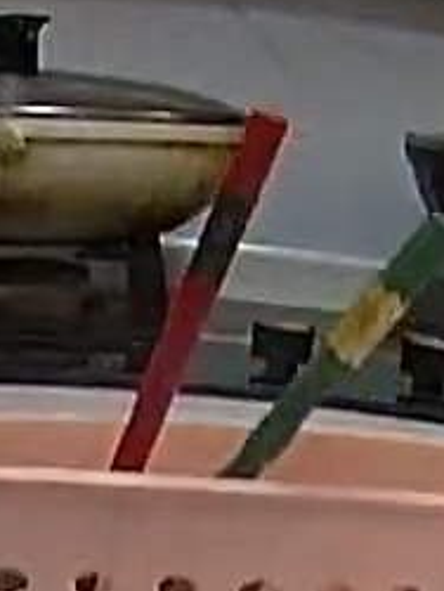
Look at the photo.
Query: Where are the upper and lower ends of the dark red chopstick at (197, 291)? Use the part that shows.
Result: (273, 111) and (122, 474)
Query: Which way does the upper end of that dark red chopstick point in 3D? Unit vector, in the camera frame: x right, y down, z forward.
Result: (0.37, -0.91, -0.17)
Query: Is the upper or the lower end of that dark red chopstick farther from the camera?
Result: Lower
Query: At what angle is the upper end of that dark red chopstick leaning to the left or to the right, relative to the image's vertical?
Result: Right by 22 deg
